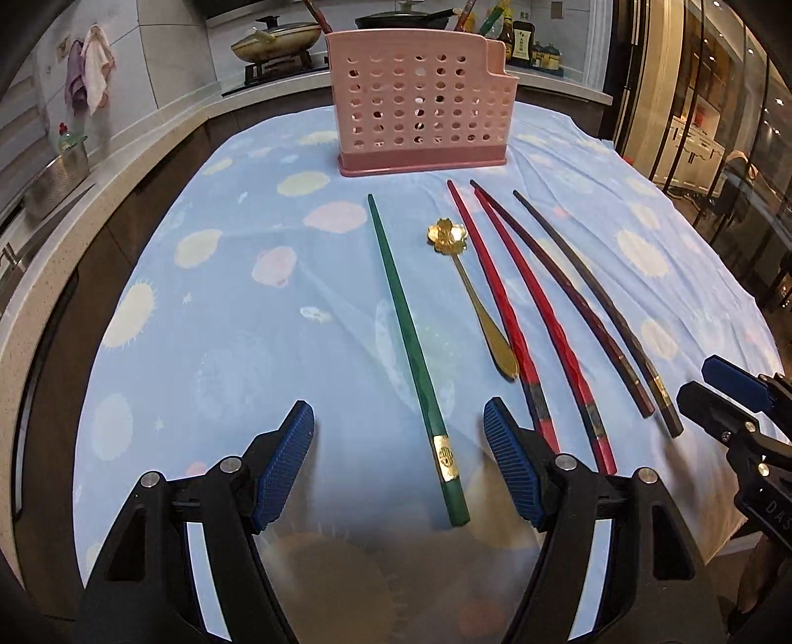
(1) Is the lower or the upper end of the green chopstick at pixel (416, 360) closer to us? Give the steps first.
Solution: Ends: lower (461, 526); upper (369, 194)
Axis, upper to lower (right, down, forward): [0.20, 0.78, -0.60]
Result: the lower end
